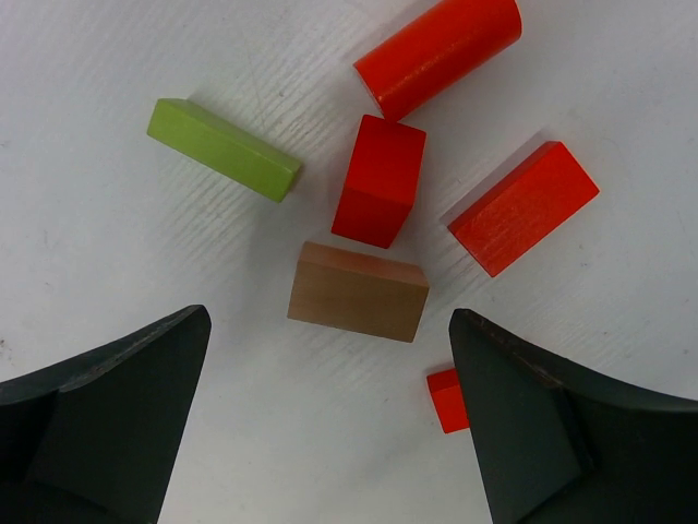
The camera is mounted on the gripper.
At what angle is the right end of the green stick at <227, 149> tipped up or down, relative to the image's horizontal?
Down by 27°.
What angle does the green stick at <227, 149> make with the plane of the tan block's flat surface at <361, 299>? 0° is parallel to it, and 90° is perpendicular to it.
1°.
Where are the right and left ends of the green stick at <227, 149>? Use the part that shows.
<294, 182> and <152, 111>
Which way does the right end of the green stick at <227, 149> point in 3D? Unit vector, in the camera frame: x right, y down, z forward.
x=0.89, y=0.43, z=0.16
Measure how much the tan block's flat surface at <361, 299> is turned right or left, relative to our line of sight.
Right by 2°.
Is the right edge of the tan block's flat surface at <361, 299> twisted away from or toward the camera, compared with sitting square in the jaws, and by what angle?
0°.
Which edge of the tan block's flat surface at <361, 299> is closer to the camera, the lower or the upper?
The upper edge.
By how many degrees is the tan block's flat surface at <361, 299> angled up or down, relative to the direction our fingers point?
Up by 31°.
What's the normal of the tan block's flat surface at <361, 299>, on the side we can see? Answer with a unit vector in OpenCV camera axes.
x=0.00, y=0.32, z=-0.95
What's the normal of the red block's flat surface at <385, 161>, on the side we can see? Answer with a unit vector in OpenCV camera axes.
x=0.19, y=-0.32, z=-0.93
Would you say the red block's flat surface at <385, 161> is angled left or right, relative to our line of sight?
Right.
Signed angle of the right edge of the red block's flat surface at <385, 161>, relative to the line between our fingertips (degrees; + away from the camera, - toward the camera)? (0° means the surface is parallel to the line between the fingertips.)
11
